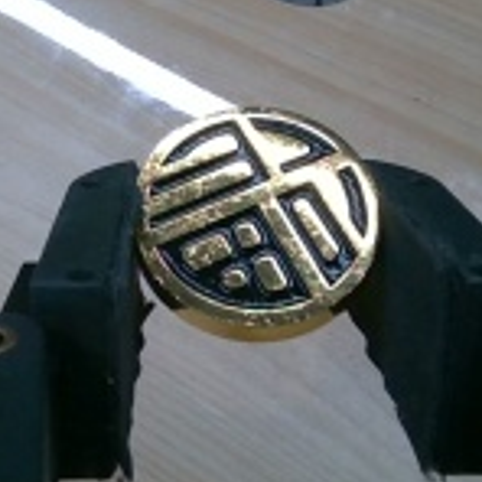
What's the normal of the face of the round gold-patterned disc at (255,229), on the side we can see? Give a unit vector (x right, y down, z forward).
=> (-0.05, -0.41, -0.91)
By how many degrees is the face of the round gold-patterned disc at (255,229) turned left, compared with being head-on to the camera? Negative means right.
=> 2
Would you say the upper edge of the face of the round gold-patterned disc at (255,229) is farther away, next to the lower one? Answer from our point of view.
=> Yes.
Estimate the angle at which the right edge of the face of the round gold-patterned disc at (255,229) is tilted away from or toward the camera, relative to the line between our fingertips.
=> Toward by 7°.
